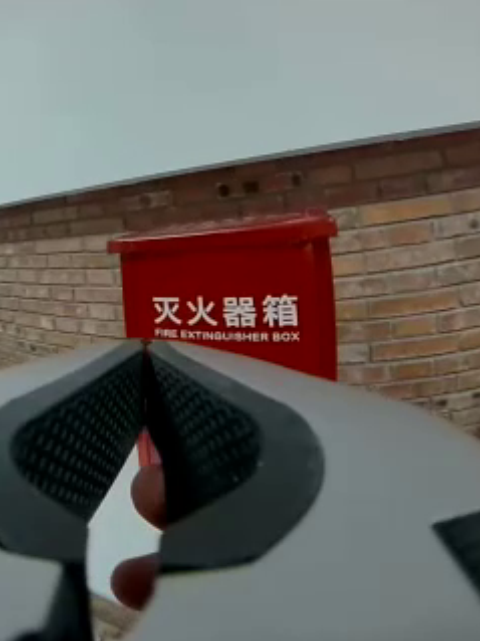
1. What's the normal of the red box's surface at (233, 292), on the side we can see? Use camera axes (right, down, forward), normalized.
[-0.18, 0.32, -0.93]
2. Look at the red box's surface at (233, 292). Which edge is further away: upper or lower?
Lower
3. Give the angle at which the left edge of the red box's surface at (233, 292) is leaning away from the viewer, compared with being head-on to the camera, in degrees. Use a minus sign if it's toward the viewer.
11
